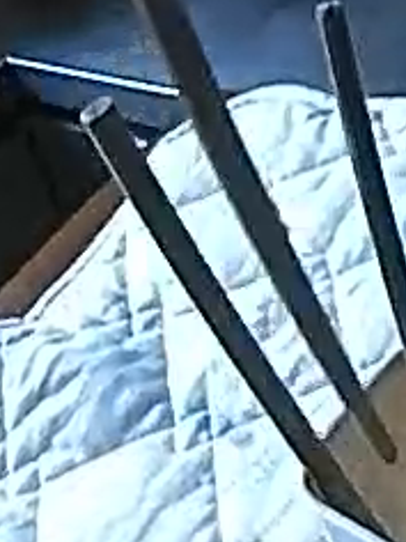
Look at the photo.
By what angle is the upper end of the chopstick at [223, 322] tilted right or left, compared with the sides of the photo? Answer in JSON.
{"direction": "left", "degrees": 33}

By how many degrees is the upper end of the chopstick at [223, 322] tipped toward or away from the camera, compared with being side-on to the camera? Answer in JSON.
{"direction": "toward", "degrees": 32}

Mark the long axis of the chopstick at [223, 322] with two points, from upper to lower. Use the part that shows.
[92, 103] and [367, 533]

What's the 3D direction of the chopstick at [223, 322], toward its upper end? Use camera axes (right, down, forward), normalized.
x=-0.48, y=-0.74, z=-0.48

